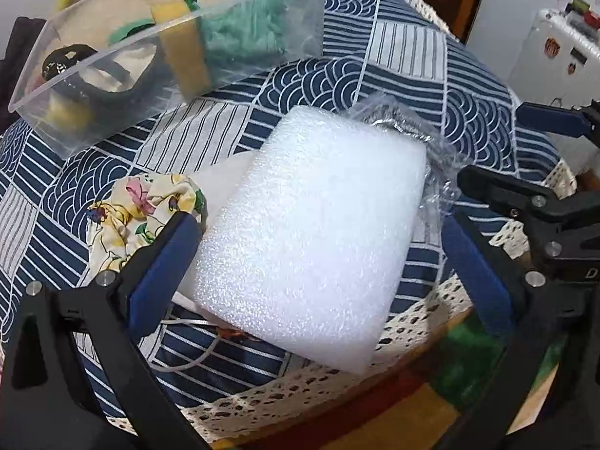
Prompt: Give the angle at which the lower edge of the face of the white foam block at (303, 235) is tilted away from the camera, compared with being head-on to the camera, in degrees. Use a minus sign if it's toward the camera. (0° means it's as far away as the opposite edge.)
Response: -19

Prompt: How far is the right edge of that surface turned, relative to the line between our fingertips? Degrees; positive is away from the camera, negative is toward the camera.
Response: 2

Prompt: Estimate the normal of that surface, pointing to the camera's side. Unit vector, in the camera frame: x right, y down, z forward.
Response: (-0.02, -0.36, -0.93)

